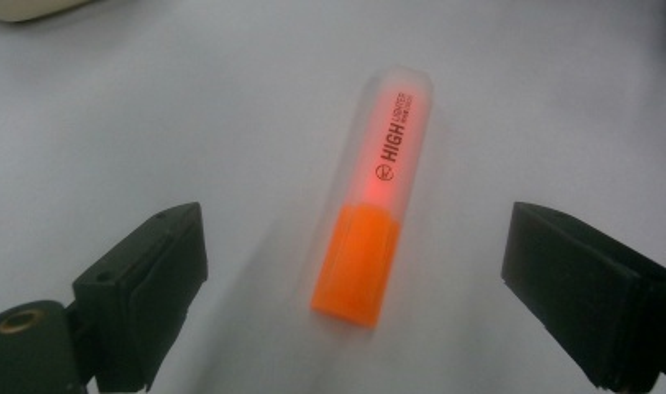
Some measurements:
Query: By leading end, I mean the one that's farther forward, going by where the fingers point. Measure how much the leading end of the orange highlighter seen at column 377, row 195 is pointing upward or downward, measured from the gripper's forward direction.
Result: 47 deg upward.
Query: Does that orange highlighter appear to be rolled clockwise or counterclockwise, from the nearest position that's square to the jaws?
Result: Clockwise.
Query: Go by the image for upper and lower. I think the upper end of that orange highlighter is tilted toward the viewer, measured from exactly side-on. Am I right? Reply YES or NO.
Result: NO
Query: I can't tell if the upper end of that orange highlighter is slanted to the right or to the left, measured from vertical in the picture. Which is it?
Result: To the right.
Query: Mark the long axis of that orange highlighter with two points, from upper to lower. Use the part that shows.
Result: column 411, row 69 and column 344, row 318
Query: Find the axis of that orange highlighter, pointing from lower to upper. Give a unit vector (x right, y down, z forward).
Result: [0.28, -0.87, 0.41]
